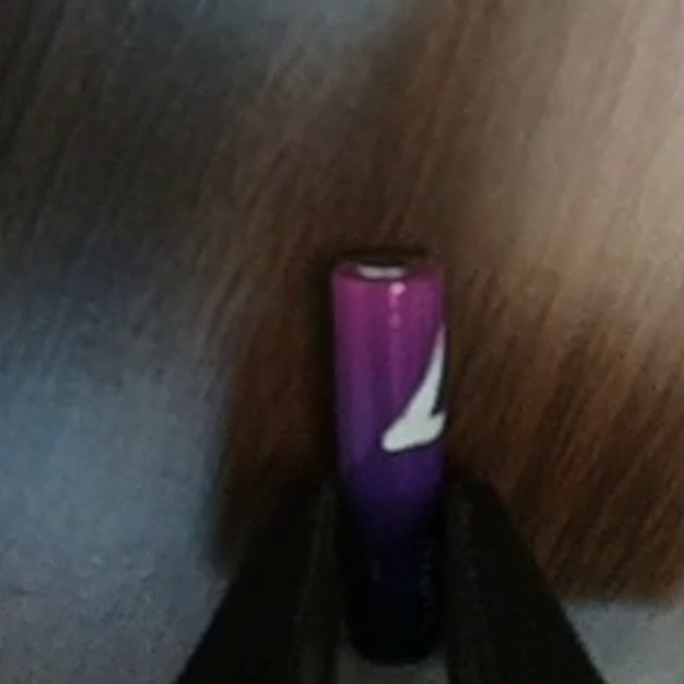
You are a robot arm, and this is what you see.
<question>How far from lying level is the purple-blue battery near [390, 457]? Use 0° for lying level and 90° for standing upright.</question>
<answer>4°</answer>
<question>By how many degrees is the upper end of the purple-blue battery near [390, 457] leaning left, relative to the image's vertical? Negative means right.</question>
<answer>0</answer>
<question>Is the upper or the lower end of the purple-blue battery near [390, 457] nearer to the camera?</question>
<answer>upper</answer>
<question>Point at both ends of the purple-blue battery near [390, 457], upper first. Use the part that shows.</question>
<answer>[391, 253] and [390, 661]</answer>
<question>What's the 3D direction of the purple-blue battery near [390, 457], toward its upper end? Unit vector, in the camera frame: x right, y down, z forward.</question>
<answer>x=-0.01, y=-0.92, z=-0.39</answer>
